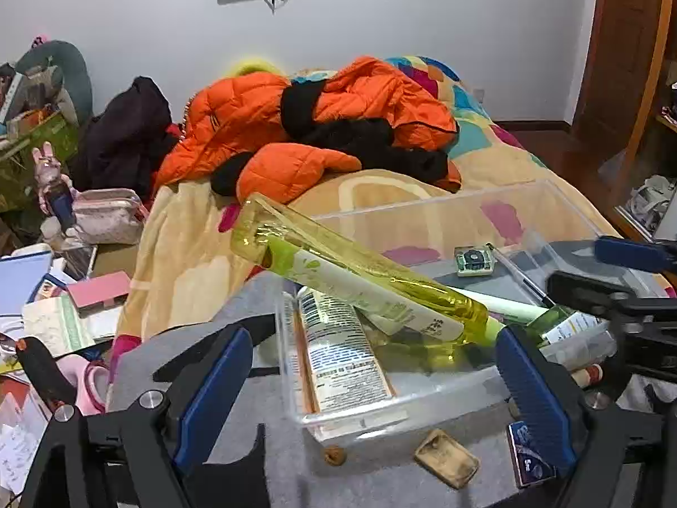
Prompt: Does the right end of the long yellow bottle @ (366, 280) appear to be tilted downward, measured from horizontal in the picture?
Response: yes

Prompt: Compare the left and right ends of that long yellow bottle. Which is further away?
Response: the right end

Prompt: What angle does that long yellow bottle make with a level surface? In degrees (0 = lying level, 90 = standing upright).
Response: 25 degrees

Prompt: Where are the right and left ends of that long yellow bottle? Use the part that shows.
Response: (498, 336) and (236, 219)

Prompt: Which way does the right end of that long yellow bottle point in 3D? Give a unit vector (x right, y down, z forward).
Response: x=0.90, y=0.42, z=0.12

